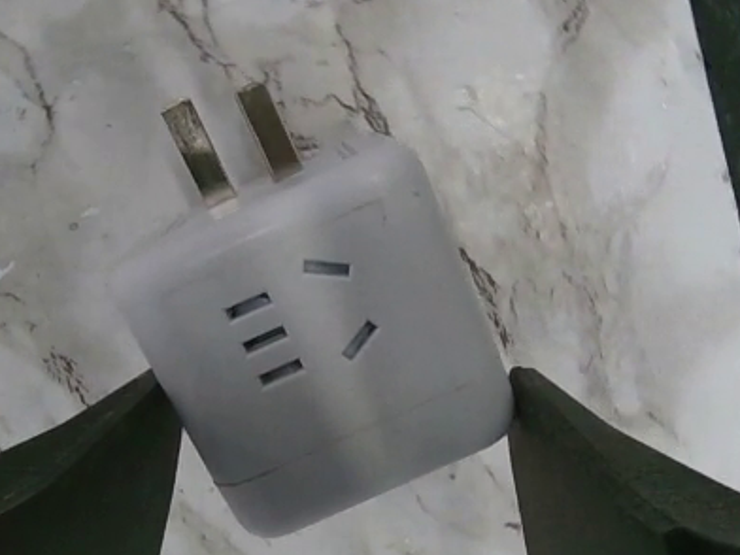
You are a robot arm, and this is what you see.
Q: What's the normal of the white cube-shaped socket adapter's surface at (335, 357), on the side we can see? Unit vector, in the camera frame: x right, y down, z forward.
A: (0.09, 0.22, -0.97)
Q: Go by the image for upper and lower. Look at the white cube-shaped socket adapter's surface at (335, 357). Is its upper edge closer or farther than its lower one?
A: Closer.
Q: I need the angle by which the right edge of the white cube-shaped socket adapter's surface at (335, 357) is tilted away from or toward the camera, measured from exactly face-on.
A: Away by 3 degrees.
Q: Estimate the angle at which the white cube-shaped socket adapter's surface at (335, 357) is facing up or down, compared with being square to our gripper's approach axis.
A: Up by 36 degrees.
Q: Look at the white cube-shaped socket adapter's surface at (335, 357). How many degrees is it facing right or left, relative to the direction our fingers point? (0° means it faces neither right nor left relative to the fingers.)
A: Right by 7 degrees.
